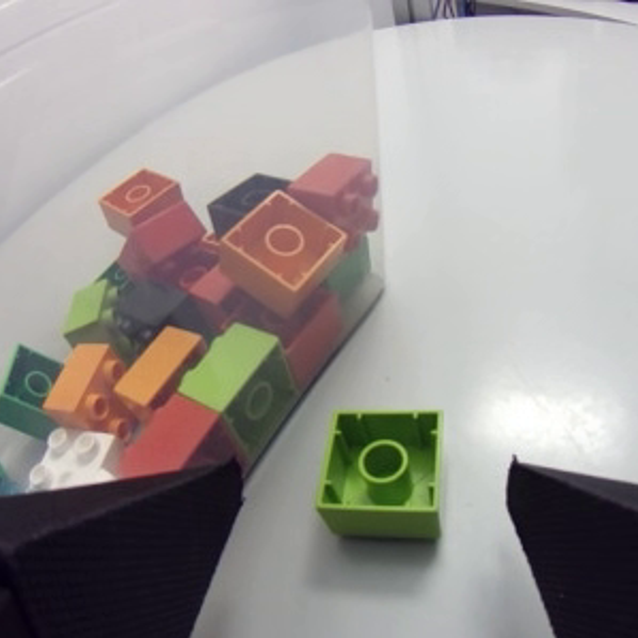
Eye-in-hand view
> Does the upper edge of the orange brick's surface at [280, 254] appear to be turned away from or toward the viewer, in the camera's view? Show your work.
Normal (right, down, forward): (0.83, 0.26, -0.49)
Result: toward
